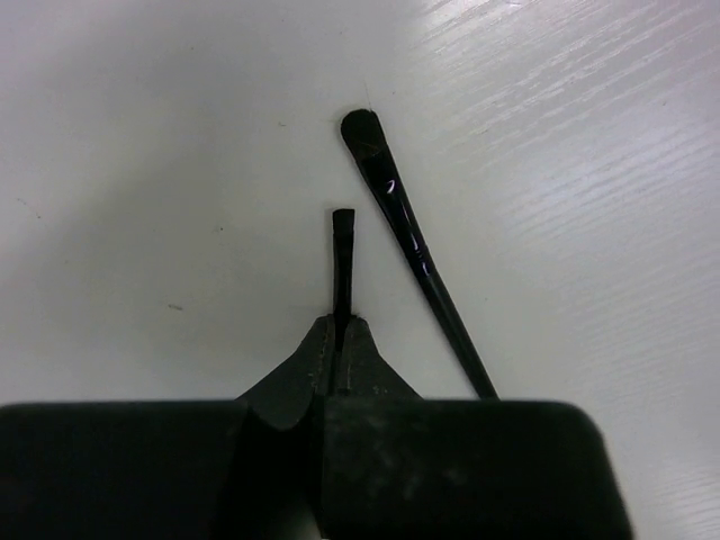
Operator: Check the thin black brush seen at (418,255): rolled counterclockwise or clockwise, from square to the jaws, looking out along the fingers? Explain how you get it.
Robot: Ends: upper (351,112); lower (486,400)
Axis, lower to upper (right, down, forward): [-0.44, -0.80, -0.41]
Fingers: [0.00, -0.76, 0.65]
Result: counterclockwise
